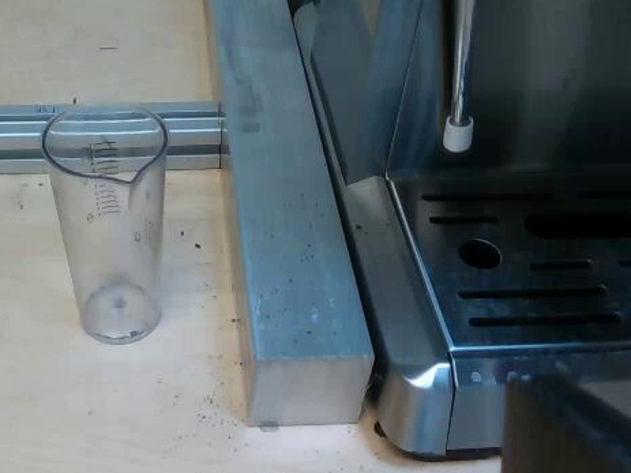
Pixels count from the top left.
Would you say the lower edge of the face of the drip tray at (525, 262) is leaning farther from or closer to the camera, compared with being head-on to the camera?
Closer.

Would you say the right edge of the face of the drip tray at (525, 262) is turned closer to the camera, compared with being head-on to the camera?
No.

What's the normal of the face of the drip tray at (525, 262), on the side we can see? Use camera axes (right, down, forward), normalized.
[0.13, -0.72, -0.69]

